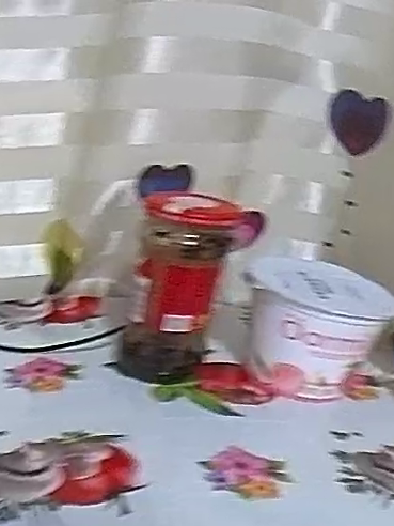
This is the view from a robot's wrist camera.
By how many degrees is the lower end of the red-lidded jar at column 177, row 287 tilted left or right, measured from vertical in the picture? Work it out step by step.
Ends: lower column 157, row 382; upper column 199, row 193
Result: left by 12°
